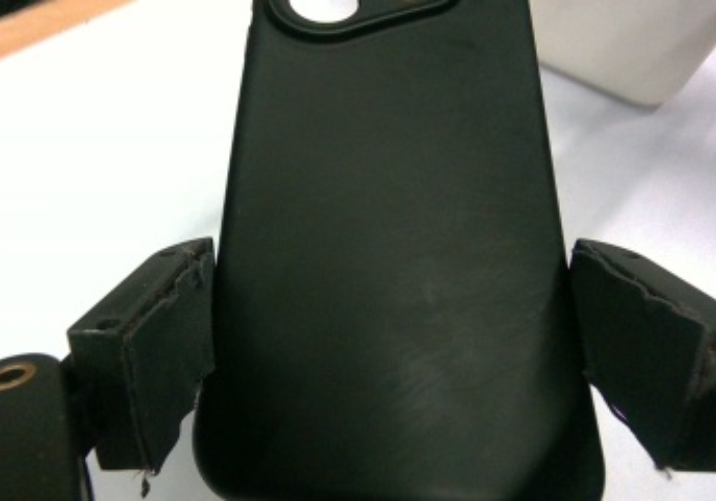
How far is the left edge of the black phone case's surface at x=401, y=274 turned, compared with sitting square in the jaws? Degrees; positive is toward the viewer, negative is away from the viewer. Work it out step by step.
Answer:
Normal (right, down, forward): x=-0.05, y=-0.33, z=-0.94
Line between the fingertips: x=1.00, y=0.00, z=0.02
Result: -4
